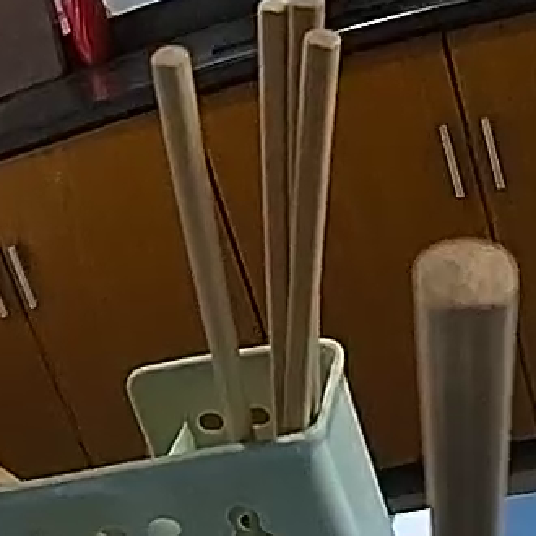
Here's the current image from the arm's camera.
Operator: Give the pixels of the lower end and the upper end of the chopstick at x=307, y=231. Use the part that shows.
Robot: x=297, y=433 and x=322, y=29
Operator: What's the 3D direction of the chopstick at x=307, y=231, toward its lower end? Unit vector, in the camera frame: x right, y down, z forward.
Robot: (-0.01, 0.75, 0.66)
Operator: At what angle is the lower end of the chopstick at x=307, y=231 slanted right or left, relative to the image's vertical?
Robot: left by 3 deg
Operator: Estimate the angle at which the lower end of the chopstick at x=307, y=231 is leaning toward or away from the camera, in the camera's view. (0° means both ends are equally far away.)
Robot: away by 41 deg
